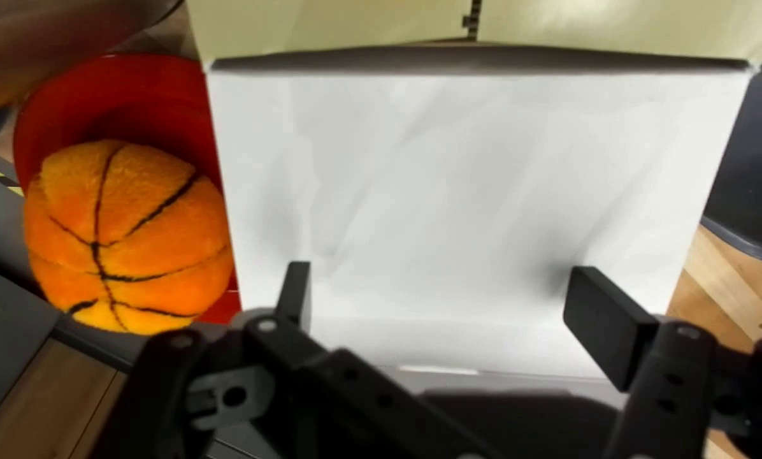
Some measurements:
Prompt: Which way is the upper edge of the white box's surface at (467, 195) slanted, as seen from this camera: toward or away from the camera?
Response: toward

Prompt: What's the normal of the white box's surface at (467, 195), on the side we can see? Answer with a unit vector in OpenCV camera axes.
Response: x=-0.03, y=0.47, z=-0.88

